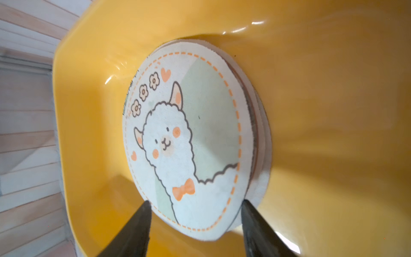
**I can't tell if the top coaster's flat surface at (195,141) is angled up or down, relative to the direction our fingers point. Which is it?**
up

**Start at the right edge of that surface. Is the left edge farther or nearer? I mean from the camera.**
farther

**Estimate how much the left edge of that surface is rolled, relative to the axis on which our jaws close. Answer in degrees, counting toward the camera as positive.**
-36

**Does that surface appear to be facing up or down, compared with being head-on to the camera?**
down

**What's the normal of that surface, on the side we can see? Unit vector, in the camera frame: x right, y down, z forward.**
x=-0.56, y=0.08, z=-0.83

